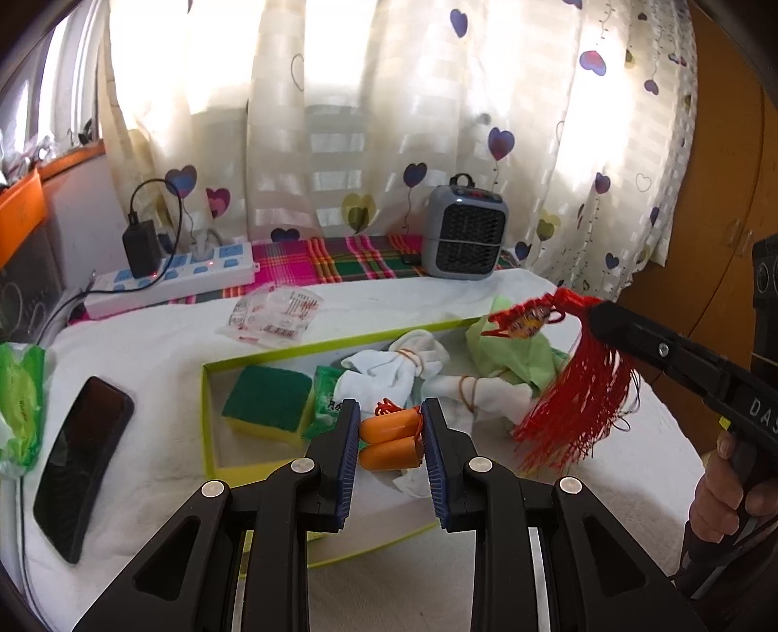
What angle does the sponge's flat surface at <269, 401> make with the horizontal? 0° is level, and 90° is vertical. 2°
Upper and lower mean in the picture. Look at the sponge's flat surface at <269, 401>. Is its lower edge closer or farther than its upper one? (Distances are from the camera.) Closer
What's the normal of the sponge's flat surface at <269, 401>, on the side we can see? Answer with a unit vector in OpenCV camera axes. (0.14, -0.75, -0.65)
